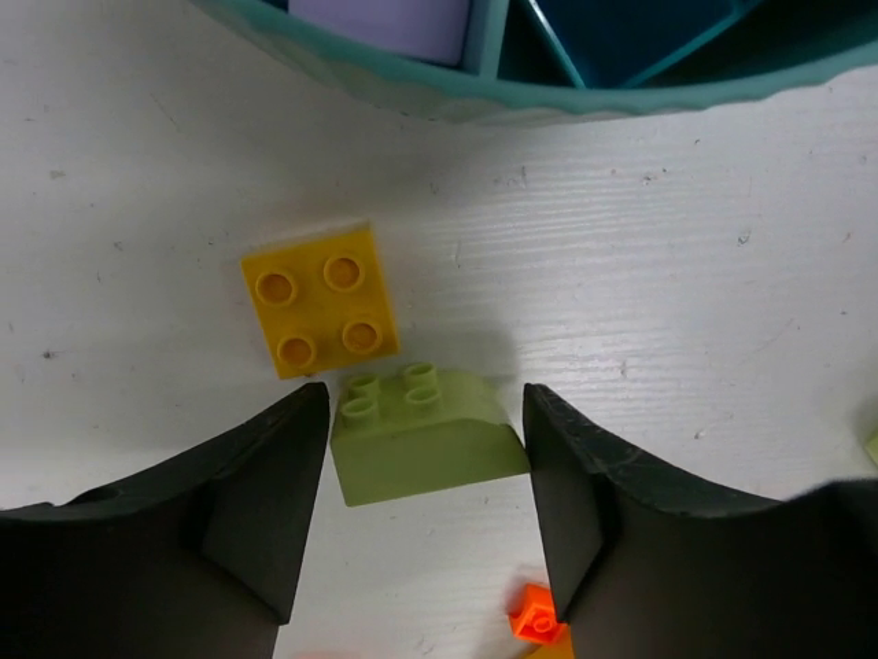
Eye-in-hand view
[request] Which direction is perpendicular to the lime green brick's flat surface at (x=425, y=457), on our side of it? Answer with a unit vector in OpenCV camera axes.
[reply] (0.03, 0.35, -0.93)
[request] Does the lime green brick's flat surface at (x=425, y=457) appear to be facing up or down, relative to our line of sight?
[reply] Down
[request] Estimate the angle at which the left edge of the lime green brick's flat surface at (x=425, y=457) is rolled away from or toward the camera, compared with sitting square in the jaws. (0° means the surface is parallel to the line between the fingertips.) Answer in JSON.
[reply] {"direction": "toward", "degrees": 2}
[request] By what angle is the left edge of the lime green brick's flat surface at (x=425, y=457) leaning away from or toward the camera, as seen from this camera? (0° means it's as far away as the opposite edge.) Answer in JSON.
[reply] {"direction": "toward", "degrees": 1}
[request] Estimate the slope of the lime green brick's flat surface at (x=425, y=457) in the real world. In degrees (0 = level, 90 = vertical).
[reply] 4 degrees
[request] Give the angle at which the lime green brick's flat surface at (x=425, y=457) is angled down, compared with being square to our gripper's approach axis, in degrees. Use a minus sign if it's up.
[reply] -29
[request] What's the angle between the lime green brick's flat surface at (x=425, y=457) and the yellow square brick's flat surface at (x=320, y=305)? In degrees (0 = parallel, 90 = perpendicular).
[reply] 3 degrees
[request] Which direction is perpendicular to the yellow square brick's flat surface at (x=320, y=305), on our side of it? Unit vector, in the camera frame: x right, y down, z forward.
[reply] (0.07, 0.30, -0.95)
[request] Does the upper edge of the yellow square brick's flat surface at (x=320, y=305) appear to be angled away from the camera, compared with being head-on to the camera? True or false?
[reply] False
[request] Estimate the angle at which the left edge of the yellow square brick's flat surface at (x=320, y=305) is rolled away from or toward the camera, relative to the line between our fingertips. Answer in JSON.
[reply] {"direction": "toward", "degrees": 4}
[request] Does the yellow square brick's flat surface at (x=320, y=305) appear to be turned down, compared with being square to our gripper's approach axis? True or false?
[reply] False
